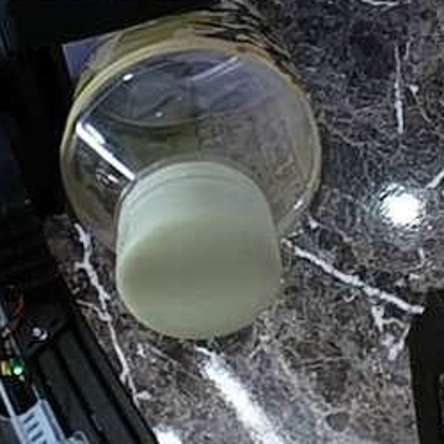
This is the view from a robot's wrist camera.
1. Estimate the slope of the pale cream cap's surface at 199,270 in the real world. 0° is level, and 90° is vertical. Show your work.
Normal (right, down, forward): x=0.04, y=0.48, z=-0.87
Up: x=-0.49, y=-0.31, z=-0.81
Result: 57°
